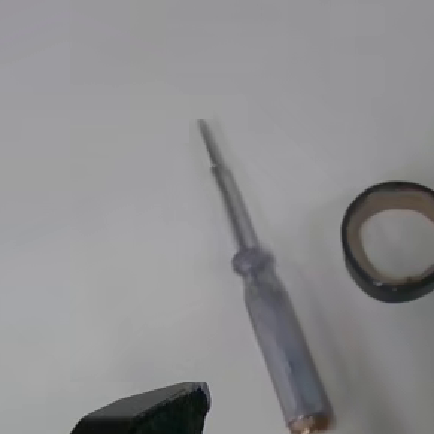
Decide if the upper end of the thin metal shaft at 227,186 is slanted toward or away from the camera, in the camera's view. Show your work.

Ends: upper 201,119; lower 251,248
Axis, lower to upper (right, down, forward): x=-0.28, y=-0.79, z=0.54
Result: Away from the camera.

